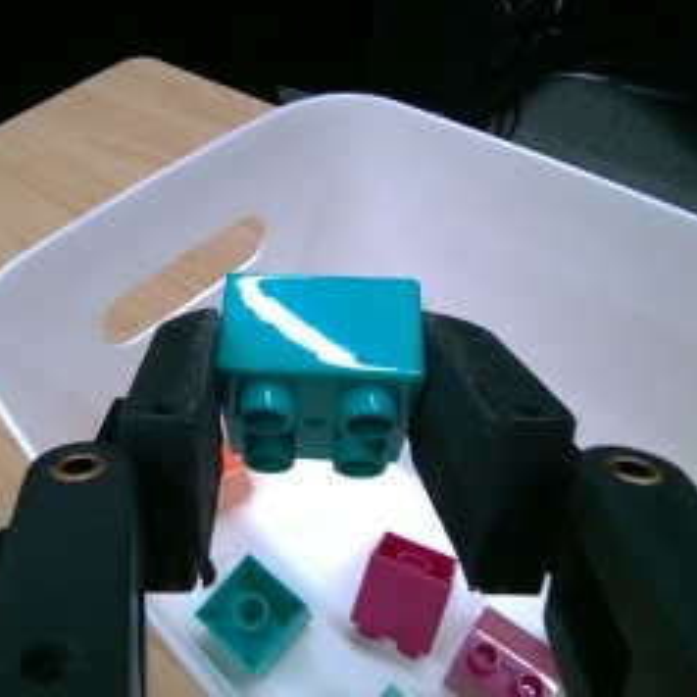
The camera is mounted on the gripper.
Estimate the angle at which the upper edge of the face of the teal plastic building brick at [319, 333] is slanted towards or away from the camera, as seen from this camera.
Away by 32 deg
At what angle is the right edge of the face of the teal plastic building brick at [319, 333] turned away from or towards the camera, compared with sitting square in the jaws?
Towards by 1 deg
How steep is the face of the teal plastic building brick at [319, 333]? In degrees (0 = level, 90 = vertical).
11 deg
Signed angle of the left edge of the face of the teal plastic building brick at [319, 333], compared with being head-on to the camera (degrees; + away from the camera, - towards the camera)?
-4
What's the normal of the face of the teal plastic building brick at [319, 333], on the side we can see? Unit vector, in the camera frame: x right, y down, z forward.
x=0.09, y=-0.52, z=-0.85
